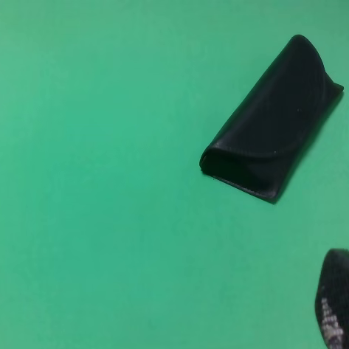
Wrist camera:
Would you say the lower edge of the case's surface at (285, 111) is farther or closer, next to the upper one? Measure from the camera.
Closer.
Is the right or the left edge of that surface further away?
Right.
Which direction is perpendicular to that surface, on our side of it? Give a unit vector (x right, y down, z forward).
[0.26, -0.30, -0.92]
